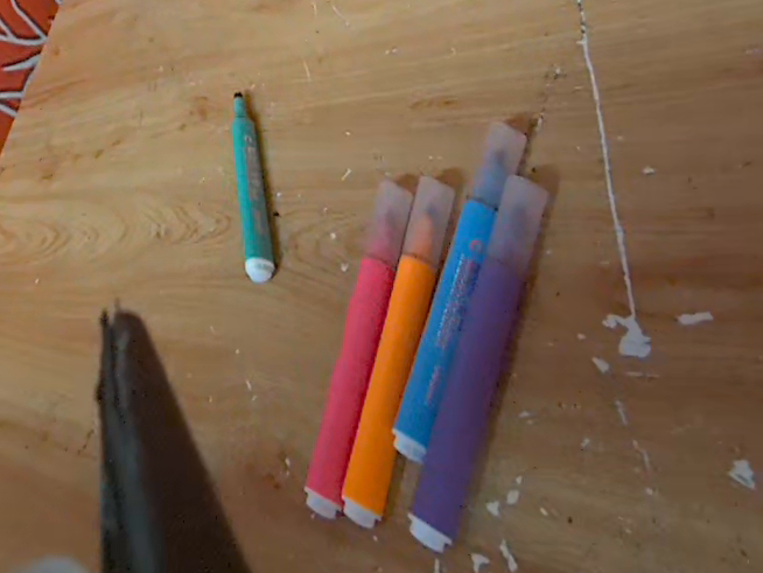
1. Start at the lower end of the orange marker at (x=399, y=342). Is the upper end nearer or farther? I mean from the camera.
farther
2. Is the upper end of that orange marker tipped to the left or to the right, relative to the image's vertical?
right
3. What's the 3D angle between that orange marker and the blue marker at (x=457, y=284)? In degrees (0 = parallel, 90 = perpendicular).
5°
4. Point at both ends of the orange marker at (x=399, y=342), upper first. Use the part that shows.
(x=439, y=181) and (x=354, y=522)
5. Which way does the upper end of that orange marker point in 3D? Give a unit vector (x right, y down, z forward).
(0.33, -0.92, 0.22)
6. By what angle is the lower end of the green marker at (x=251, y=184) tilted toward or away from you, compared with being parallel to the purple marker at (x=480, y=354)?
27° toward
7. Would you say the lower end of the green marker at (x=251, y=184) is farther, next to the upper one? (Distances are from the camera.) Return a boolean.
false
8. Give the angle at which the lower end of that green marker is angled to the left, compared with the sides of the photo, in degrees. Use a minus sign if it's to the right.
-7
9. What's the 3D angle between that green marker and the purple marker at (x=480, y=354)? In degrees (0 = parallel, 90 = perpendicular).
38°
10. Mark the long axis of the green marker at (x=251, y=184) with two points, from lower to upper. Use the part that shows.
(x=264, y=282) and (x=239, y=92)
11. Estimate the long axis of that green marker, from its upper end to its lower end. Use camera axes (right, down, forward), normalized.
(0.16, 0.84, -0.52)
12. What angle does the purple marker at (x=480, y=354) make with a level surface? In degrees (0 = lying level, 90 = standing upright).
1°
